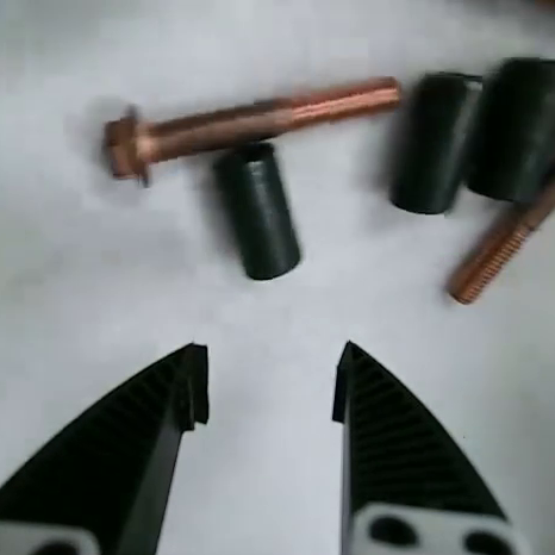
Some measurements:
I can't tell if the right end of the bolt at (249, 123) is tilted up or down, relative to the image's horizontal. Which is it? up
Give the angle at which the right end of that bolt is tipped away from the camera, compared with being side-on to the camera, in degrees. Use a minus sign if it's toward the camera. 6
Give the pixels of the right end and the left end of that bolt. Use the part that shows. (400, 88) and (104, 155)
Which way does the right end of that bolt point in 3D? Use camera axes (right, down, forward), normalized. [0.97, -0.22, 0.09]
